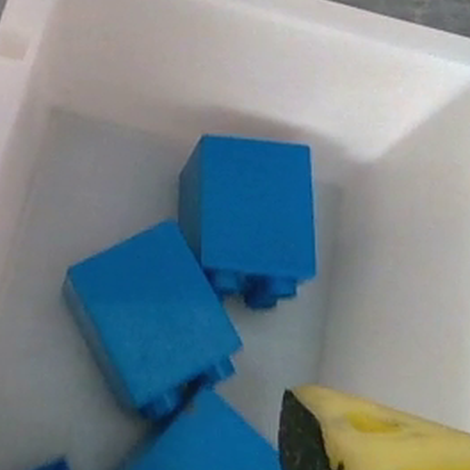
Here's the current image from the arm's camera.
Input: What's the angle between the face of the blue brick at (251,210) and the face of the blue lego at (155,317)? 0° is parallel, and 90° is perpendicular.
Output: 1 deg
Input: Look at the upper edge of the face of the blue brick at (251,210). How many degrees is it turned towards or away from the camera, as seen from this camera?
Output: 19 deg away from the camera
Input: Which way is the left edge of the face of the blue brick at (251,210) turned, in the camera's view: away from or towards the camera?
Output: towards the camera
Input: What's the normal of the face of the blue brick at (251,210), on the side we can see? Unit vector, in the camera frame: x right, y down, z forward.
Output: [0.28, -0.27, -0.92]
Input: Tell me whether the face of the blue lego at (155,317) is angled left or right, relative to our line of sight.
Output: right
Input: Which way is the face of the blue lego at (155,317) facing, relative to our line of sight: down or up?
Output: up
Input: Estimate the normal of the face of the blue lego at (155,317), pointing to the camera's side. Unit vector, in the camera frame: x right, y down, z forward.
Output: [0.27, -0.26, -0.92]
